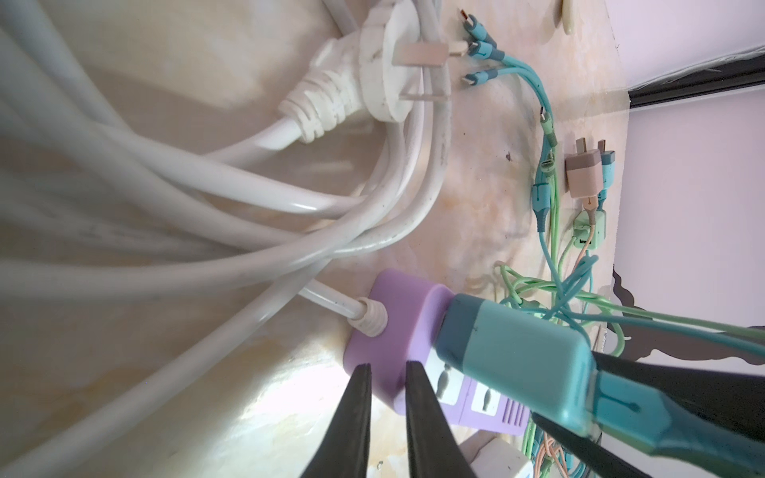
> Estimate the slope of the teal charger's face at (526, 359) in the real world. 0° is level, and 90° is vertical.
79°
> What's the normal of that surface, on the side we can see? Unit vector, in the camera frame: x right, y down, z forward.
[-0.51, -0.41, -0.76]
